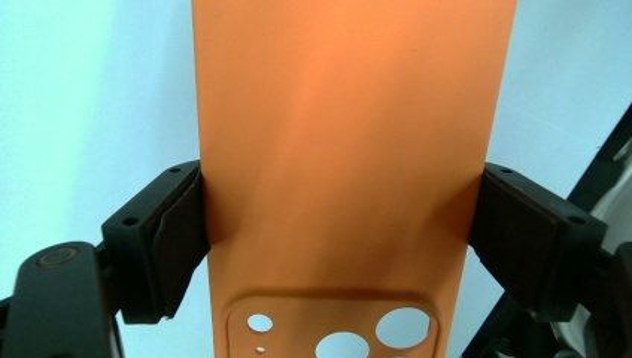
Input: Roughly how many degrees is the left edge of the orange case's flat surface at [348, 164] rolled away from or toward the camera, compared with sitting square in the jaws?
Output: 0 degrees
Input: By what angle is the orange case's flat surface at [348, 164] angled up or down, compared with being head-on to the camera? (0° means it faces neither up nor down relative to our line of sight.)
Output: Down by 16 degrees
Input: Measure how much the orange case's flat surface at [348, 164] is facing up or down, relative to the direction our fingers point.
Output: Down by 1 degree
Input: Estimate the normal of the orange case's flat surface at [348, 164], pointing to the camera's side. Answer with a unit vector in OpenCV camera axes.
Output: [0.00, 0.31, -0.95]
